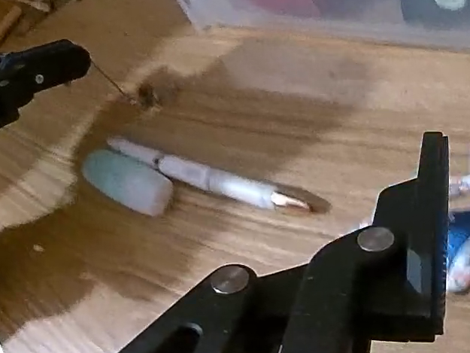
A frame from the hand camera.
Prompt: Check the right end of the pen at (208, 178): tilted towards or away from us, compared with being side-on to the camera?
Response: towards us

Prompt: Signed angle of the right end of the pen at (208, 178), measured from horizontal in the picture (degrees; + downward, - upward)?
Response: 19

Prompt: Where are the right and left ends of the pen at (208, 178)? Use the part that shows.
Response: (312, 209) and (107, 140)

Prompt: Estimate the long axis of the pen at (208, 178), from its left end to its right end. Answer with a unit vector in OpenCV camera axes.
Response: (0.76, 0.20, -0.62)

